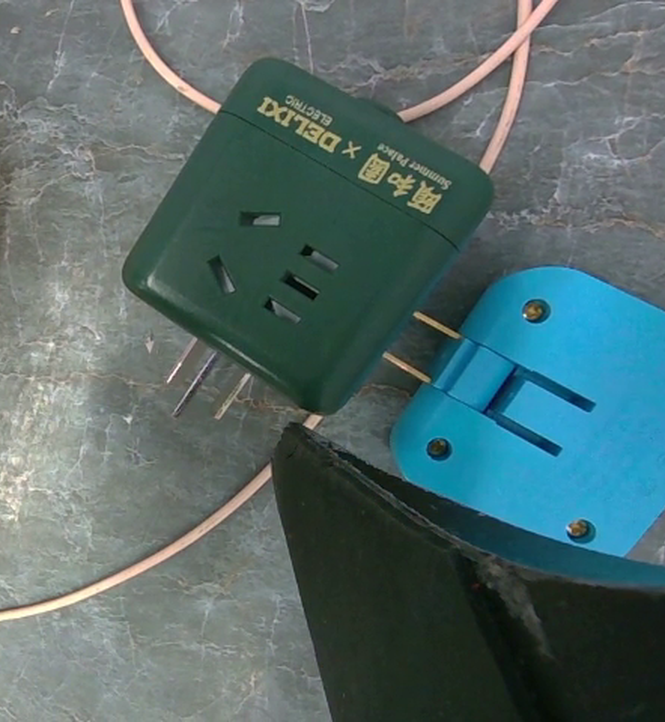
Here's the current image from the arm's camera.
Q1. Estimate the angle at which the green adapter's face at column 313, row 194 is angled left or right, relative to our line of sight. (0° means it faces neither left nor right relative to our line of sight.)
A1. right by 1°

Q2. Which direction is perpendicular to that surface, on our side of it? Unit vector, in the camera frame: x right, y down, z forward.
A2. (0.05, 0.06, -1.00)

